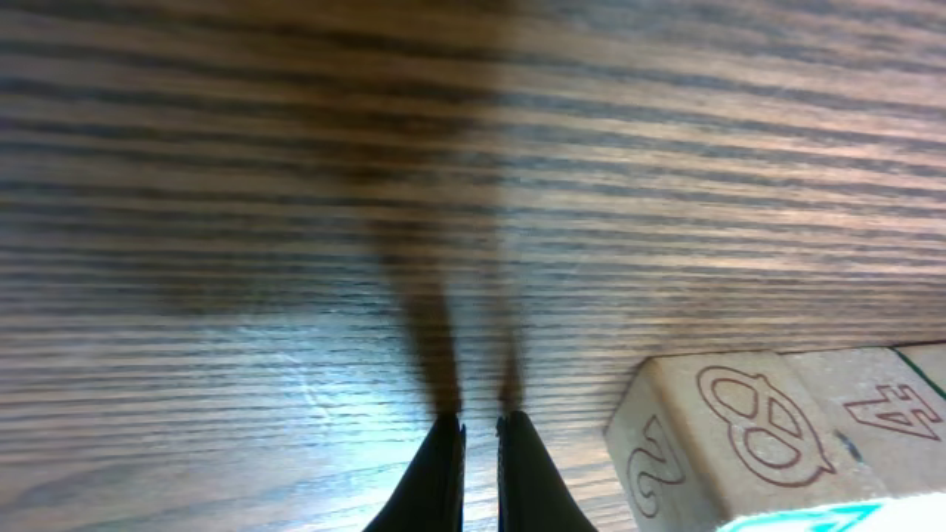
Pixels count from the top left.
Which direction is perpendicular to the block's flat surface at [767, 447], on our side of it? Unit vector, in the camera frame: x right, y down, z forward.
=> x=0.14, y=-0.72, z=-0.68
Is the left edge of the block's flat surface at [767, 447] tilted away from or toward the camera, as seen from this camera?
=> toward the camera
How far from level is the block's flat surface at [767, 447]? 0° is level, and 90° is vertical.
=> 86 degrees
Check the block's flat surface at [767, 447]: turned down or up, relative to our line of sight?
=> up
